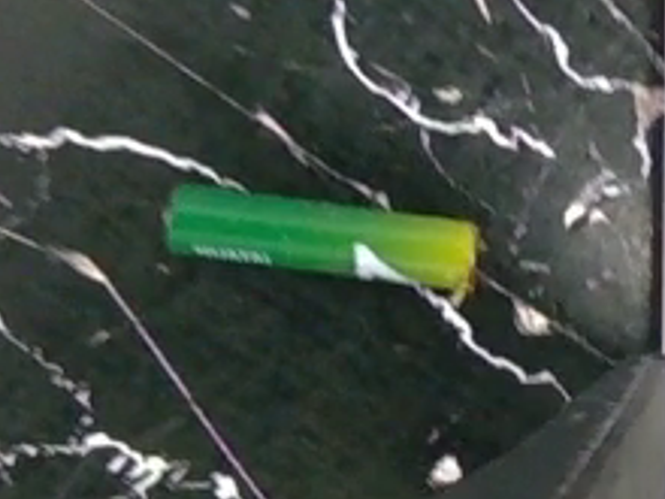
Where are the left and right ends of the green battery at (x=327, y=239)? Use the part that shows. (x=162, y=218) and (x=479, y=259)
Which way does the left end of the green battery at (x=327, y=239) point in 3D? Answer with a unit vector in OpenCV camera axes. [-0.96, -0.13, 0.26]
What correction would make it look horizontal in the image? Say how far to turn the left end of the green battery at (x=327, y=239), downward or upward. Turn it 7° downward
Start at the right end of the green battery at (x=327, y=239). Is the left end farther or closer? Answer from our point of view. Farther
